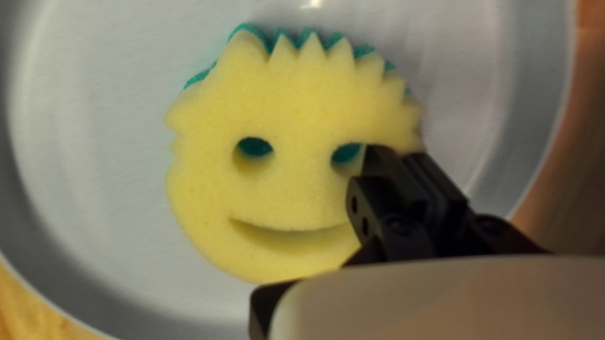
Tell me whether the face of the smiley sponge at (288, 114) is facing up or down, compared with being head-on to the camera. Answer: Down.
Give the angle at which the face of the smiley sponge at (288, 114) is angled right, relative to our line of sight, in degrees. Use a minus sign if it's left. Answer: 6
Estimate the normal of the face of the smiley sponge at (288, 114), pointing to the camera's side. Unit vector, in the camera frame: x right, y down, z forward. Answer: x=0.13, y=0.37, z=-0.92
